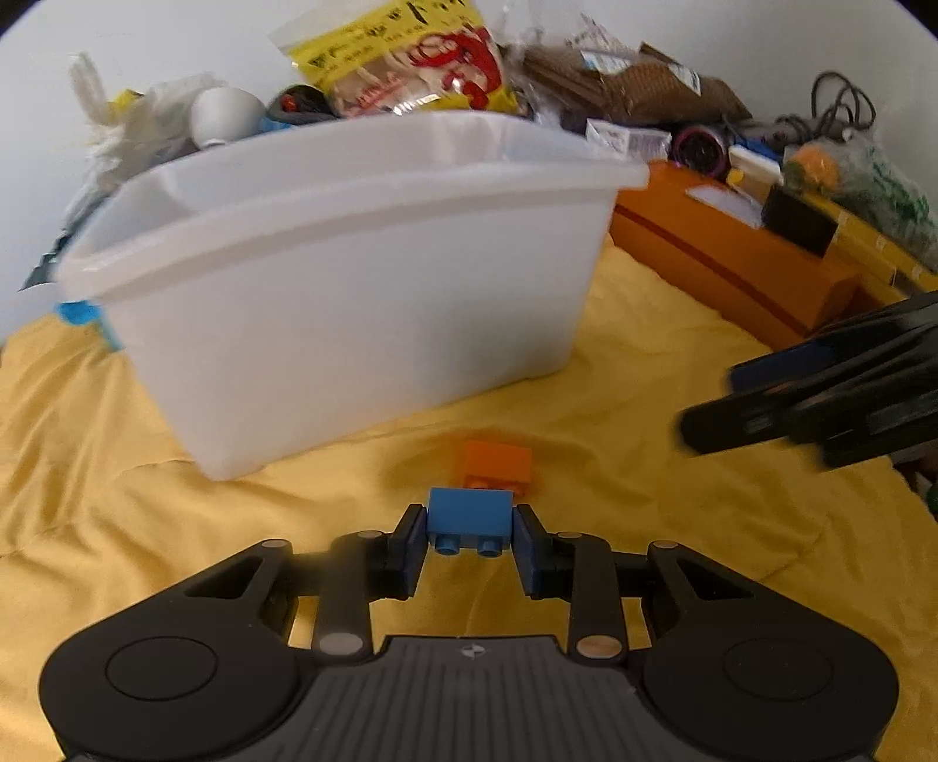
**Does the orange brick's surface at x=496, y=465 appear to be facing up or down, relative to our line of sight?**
up

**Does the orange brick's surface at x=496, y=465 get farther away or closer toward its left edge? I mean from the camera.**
closer

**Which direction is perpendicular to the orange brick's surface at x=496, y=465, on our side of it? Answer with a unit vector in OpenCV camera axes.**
[0.08, -0.67, -0.74]

